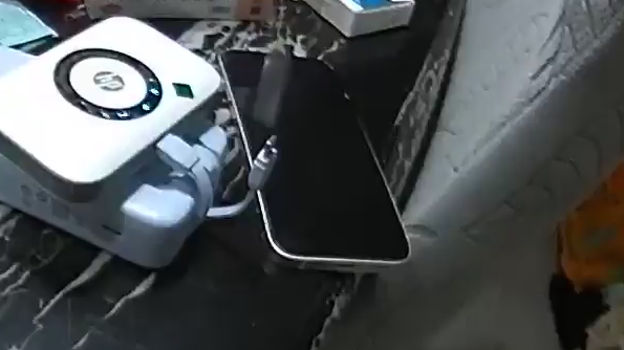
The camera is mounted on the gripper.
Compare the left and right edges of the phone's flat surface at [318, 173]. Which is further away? the right edge
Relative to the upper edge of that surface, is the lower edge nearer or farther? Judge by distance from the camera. nearer
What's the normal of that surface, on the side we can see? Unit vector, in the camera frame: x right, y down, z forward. x=0.32, y=-0.72, z=-0.62
